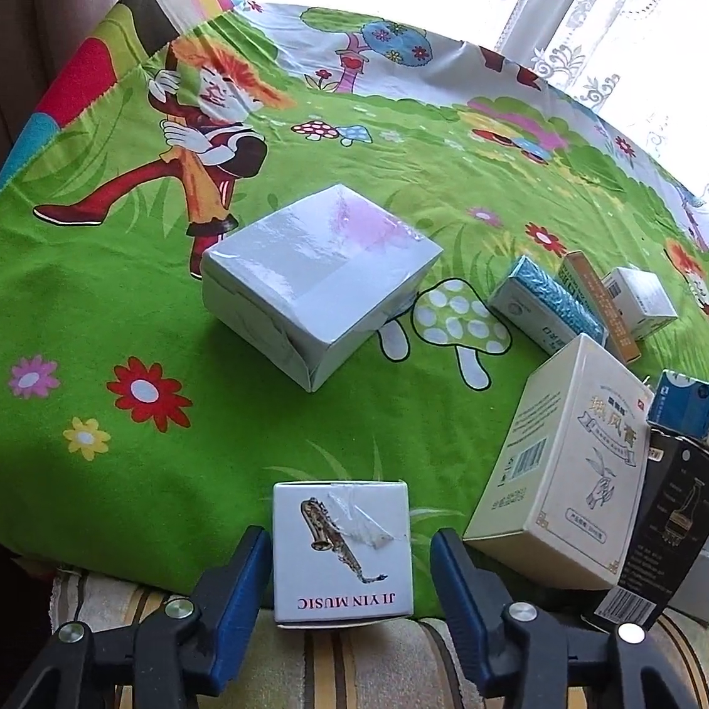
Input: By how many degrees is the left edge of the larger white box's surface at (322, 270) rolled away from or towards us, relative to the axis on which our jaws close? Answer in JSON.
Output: {"direction": "towards", "degrees": 14}
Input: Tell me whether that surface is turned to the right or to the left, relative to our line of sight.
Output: right
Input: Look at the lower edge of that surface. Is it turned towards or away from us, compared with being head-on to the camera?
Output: towards
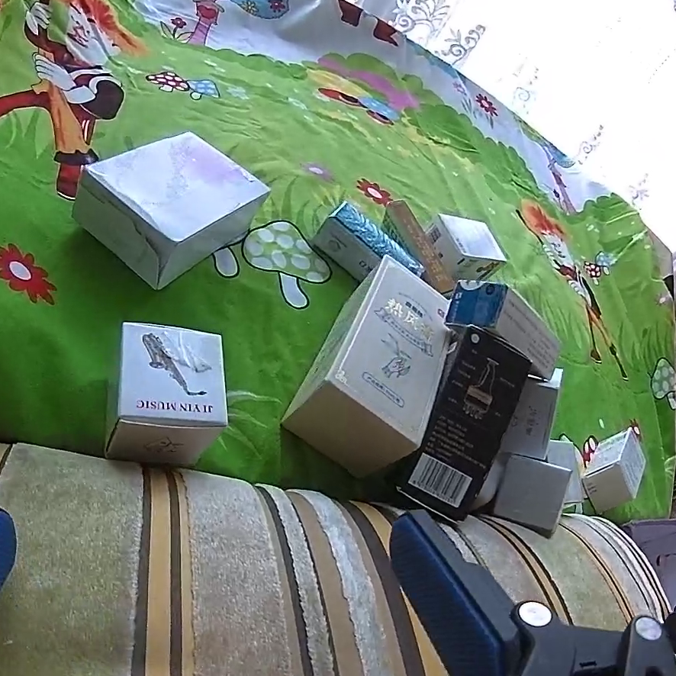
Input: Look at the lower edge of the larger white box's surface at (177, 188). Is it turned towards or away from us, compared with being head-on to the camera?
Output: towards
